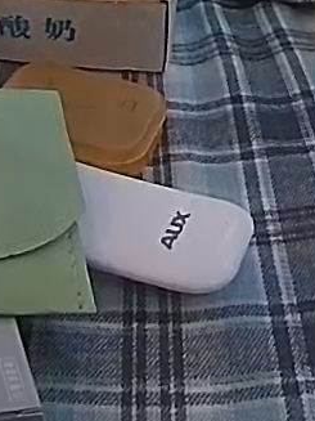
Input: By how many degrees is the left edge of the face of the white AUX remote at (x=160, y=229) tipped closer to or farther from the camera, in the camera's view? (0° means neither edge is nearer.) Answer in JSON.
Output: {"direction": "closer", "degrees": 2}
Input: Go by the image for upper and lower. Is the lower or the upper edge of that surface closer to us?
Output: lower
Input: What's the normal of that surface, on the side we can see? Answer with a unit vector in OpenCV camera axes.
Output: (0.02, -0.63, -0.78)
